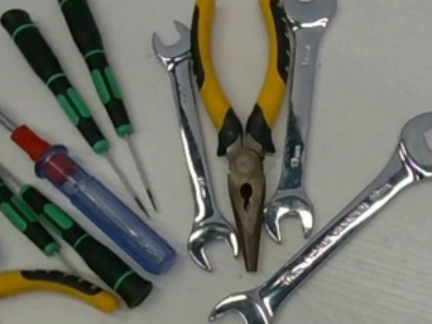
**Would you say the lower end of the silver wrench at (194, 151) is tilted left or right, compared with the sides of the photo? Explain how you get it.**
Ends: lower (218, 267); upper (168, 22)
Result: Right

